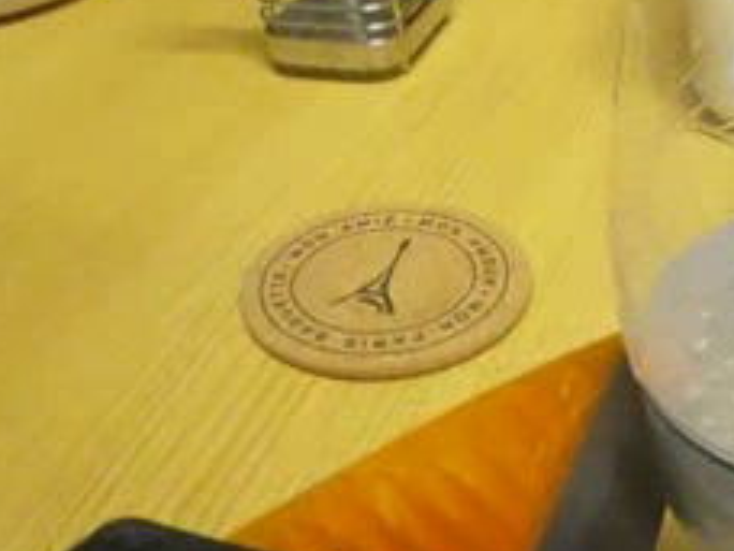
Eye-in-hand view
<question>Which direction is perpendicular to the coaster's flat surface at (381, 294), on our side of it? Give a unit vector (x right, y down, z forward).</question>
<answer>(-0.16, -0.78, -0.60)</answer>
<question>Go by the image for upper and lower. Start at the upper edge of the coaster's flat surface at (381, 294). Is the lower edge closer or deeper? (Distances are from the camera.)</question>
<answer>closer</answer>
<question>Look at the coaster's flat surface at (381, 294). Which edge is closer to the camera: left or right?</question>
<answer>right</answer>
